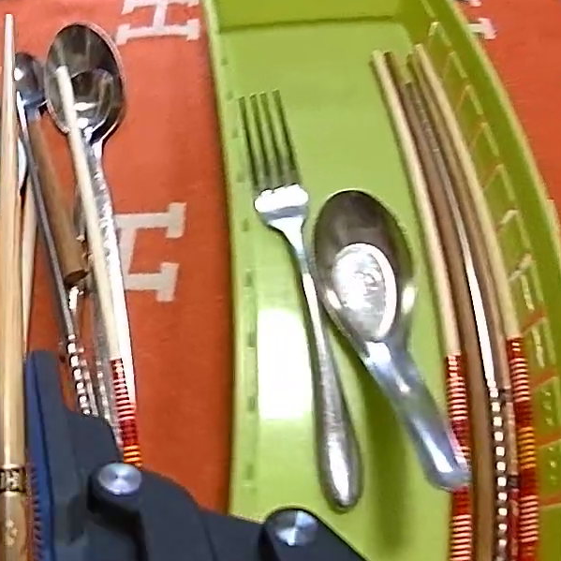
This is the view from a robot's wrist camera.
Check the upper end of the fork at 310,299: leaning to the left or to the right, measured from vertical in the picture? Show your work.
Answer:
Ends: upper 250,93; lower 344,510
Result: To the left.
